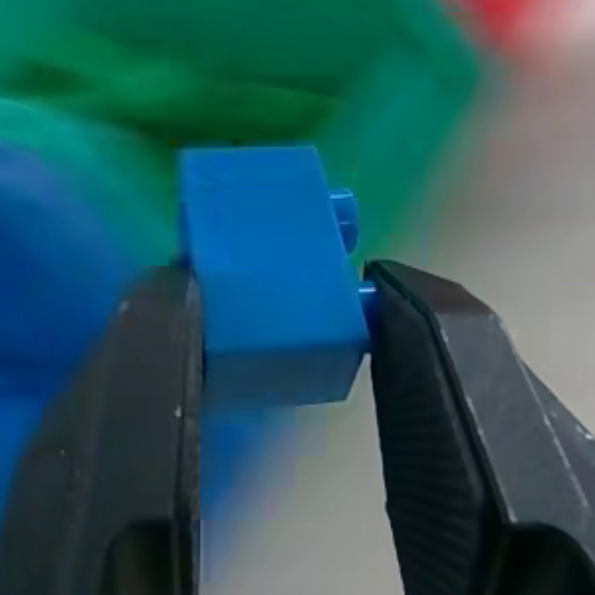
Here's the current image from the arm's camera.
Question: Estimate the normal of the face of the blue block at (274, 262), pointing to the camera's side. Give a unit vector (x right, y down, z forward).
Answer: [0.04, -0.58, -0.81]

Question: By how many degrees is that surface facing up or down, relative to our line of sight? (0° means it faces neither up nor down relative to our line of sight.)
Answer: 38° up.

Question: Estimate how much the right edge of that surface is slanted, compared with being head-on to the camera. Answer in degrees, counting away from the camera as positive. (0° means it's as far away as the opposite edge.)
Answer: 1

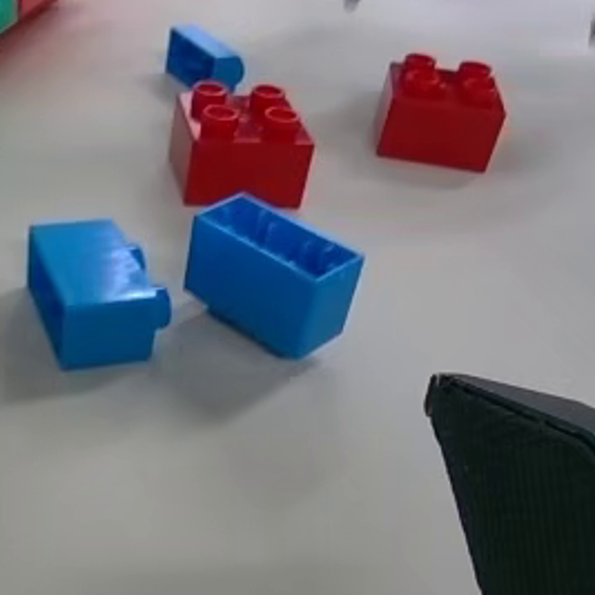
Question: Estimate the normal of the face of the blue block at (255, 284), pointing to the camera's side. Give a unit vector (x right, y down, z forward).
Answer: [-0.56, 0.38, -0.74]

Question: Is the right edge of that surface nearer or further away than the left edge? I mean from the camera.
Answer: Nearer.

